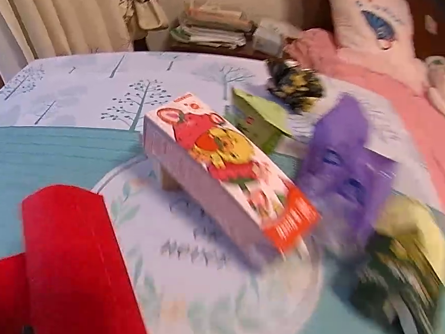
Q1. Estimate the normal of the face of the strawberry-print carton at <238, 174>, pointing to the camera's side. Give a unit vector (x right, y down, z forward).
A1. [0.26, -0.61, -0.75]

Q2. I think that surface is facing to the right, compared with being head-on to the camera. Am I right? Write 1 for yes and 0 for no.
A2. 1

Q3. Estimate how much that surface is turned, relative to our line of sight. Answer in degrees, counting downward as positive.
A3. -38

